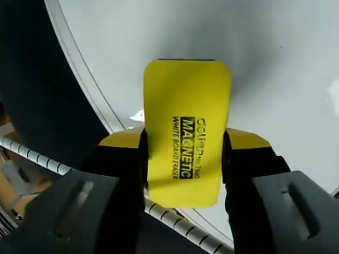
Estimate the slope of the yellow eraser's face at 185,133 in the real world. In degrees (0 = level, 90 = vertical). 2 degrees
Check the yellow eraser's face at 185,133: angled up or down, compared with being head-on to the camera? down
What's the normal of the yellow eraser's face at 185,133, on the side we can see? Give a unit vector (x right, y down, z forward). [-0.08, 0.37, -0.92]
